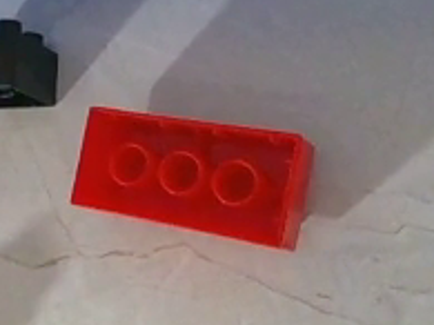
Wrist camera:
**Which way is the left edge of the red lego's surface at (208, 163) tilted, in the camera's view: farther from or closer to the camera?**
Farther

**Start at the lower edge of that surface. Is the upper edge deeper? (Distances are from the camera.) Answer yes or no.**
Yes

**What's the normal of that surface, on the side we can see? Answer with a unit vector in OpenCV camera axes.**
x=-0.25, y=-0.19, z=-0.95

